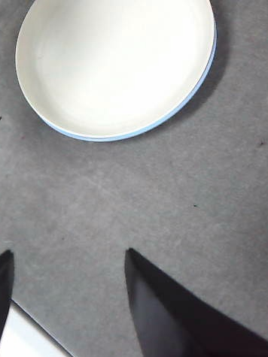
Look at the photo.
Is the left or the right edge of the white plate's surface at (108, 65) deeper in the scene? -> The left edge
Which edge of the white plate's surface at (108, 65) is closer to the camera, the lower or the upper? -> The lower edge
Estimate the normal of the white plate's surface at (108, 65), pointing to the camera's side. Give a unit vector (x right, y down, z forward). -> [-0.17, -0.25, -0.95]
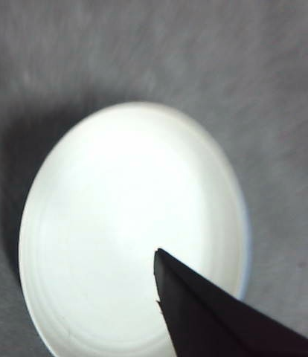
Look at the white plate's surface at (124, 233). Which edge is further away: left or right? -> The right edge
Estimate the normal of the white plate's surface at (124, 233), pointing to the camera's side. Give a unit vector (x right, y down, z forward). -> [0.59, -0.09, -0.81]
